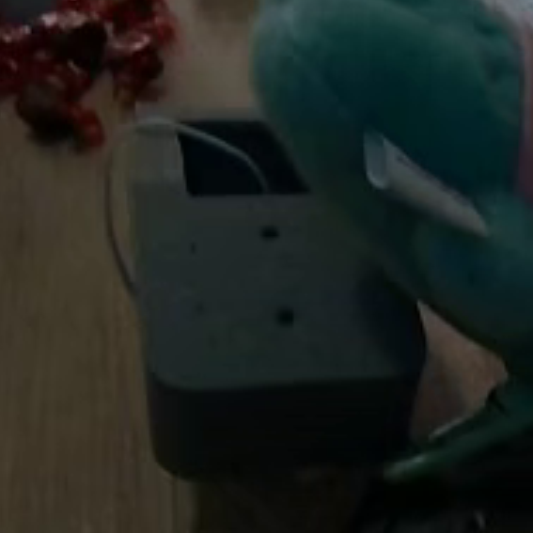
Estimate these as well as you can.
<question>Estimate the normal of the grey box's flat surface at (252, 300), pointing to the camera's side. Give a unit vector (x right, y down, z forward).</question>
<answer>(-0.10, -0.70, -0.71)</answer>
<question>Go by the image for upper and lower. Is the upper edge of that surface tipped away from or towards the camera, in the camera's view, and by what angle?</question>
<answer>43° away</answer>
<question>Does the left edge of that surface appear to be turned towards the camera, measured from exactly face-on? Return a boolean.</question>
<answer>false</answer>
